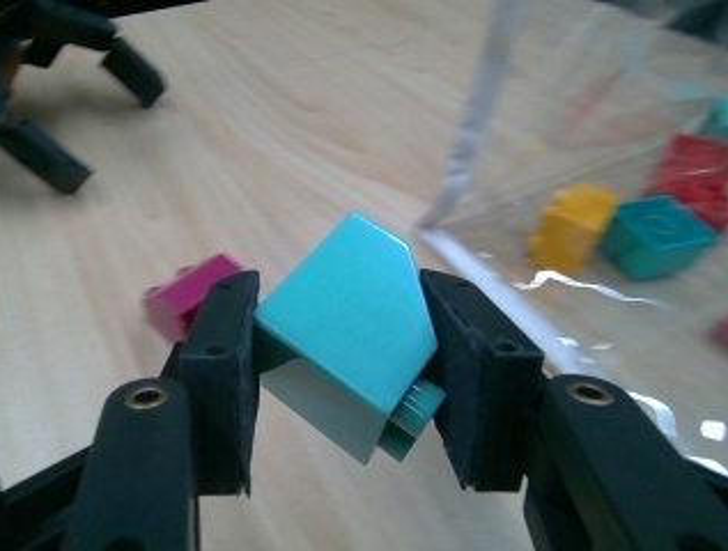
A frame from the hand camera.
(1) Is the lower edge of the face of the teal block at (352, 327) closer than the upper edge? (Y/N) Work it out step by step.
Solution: Normal (right, down, forward): (0.19, -0.60, -0.78)
Result: Y
